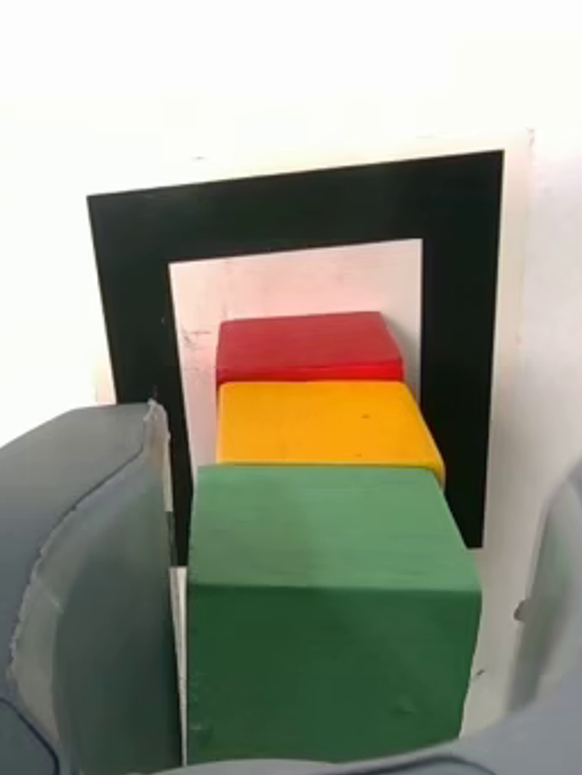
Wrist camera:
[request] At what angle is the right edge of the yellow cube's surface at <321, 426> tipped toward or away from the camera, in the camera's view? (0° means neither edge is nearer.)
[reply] Toward by 1 degree.
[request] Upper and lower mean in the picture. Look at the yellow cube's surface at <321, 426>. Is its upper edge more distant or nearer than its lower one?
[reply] More distant.
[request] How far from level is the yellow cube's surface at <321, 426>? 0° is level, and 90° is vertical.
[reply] 89 degrees.
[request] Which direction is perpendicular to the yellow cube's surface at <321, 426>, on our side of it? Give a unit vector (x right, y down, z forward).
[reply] x=-0.02, y=-0.93, z=-0.38
